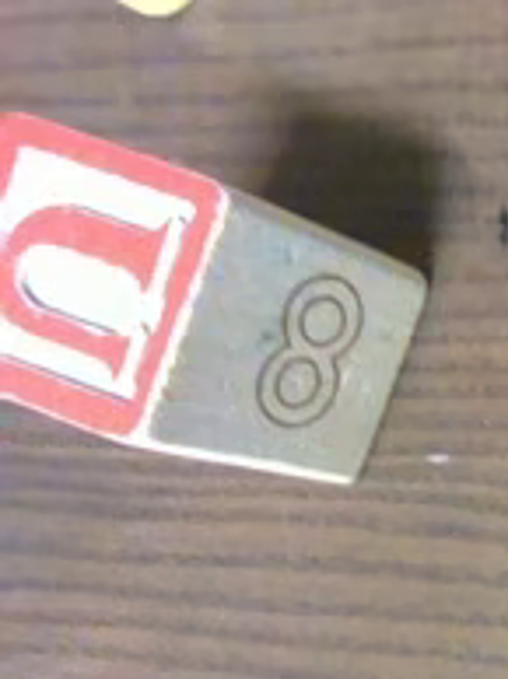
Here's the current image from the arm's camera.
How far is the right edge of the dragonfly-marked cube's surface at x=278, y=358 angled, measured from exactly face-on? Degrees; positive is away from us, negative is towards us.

42

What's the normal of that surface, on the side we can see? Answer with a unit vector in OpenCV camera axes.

(0.64, 0.26, -0.73)

